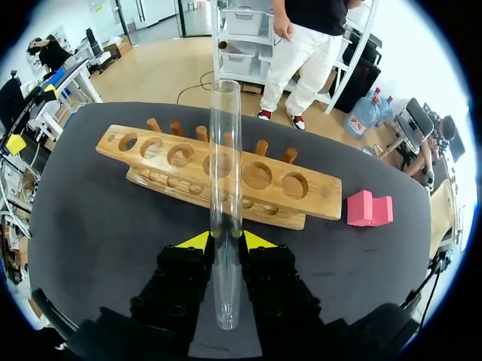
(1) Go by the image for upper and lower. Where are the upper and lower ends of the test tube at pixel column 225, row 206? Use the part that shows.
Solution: column 226, row 80 and column 227, row 329
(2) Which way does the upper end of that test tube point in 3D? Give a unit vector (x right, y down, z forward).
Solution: (-0.01, -1.00, 0.08)
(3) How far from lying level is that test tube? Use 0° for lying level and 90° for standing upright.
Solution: 17°
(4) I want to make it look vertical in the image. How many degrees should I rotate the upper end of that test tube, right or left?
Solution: 0°
